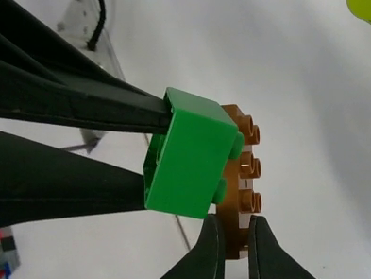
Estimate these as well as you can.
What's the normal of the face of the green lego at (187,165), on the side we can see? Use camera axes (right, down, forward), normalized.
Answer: (0.11, 0.30, -0.95)
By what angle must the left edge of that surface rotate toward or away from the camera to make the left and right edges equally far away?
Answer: Turn it away from the camera by 7°
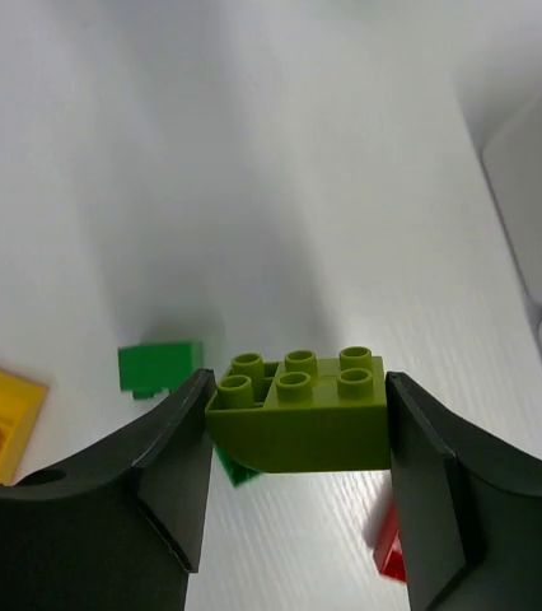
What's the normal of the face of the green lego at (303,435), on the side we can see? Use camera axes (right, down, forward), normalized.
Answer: (-0.18, 0.33, -0.93)
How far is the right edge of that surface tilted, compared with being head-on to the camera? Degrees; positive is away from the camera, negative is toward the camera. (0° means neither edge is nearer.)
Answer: -8
